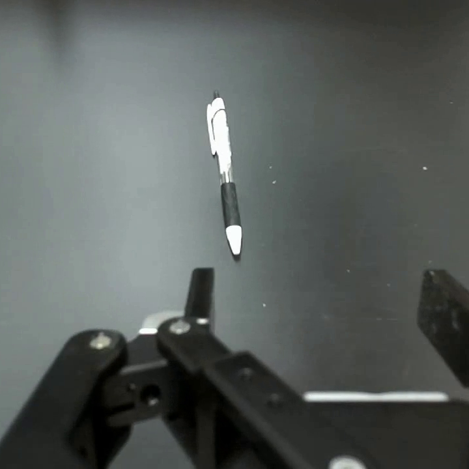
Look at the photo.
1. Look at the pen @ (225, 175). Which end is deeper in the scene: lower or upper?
the upper end
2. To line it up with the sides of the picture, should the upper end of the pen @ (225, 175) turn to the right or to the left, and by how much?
turn it to the right by 9 deg
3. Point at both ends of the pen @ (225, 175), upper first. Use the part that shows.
(213, 91) and (237, 255)
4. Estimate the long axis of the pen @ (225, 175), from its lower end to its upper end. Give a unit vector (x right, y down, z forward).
[-0.14, -0.92, 0.38]
